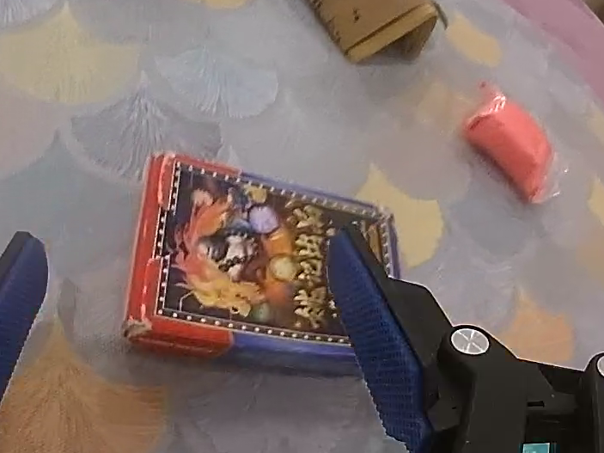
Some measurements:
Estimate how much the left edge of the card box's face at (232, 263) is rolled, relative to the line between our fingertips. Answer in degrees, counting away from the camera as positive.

-18

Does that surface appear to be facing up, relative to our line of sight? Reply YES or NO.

YES

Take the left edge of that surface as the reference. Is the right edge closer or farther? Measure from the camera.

farther

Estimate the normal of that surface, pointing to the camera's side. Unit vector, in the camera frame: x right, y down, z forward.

[0.48, -0.44, -0.76]

